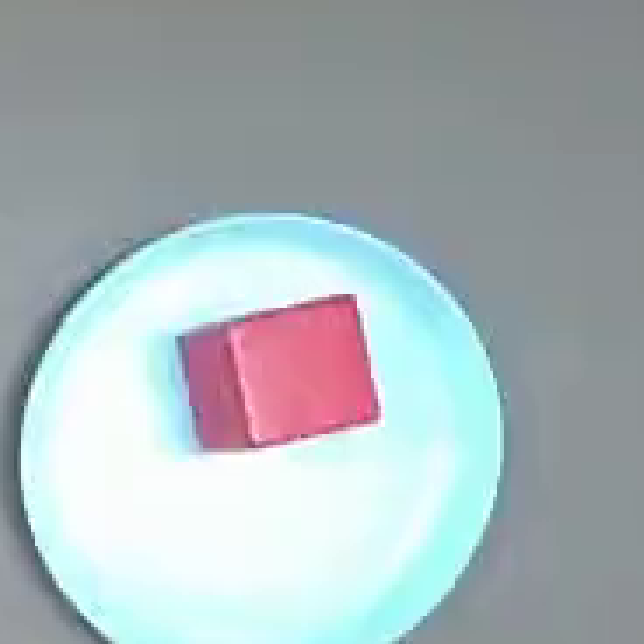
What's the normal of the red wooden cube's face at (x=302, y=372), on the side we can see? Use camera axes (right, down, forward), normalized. [0.41, -0.10, -0.91]
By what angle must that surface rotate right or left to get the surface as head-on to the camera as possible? turn it left by 24°
